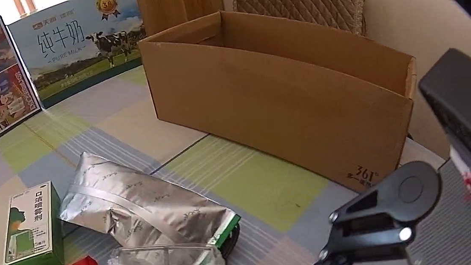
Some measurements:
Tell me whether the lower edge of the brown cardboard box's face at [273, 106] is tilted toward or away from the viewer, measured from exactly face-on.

Away

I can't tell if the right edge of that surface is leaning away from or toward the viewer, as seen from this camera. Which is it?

Toward

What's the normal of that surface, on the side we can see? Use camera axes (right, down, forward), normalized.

x=-0.51, y=0.48, z=-0.71

